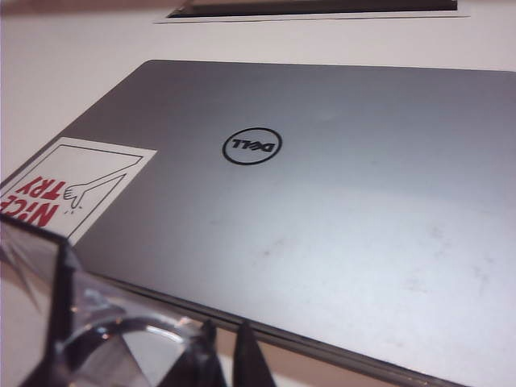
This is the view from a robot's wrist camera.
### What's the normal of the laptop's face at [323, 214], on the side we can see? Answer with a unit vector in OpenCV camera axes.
(-0.16, -0.70, -0.70)

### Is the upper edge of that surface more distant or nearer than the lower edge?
more distant

